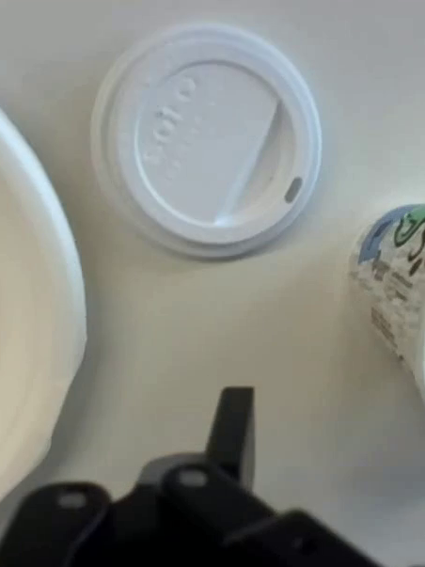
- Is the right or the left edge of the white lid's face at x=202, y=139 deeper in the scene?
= right
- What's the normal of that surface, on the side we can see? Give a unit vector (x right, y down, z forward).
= (0.18, 0.20, -0.96)
